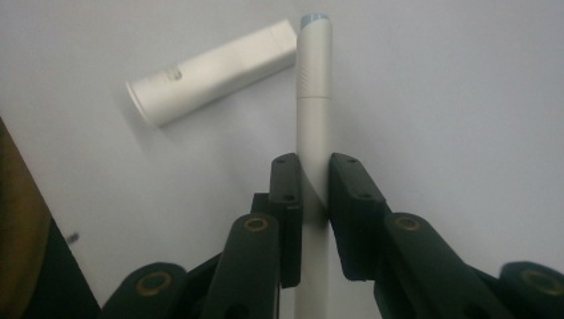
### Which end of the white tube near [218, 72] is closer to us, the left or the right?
The left end

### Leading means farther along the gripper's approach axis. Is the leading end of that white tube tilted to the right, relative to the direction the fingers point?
Yes

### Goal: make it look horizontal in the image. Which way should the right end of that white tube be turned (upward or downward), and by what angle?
Turn it downward by 25°

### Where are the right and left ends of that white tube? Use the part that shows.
[296, 36] and [139, 109]

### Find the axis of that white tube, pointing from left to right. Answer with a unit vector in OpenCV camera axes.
x=0.85, y=-0.48, z=0.22

